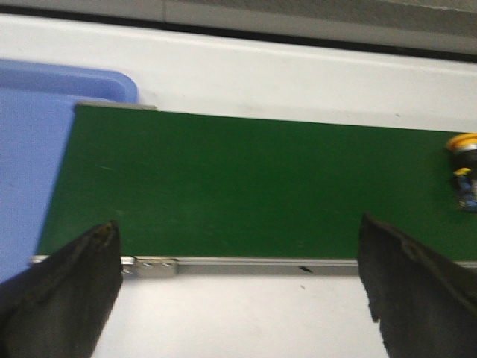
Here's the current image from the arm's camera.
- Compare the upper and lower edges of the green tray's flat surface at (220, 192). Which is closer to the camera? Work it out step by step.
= Normal (right, down, forward): (0.17, -0.43, -0.89)
Result: the lower edge
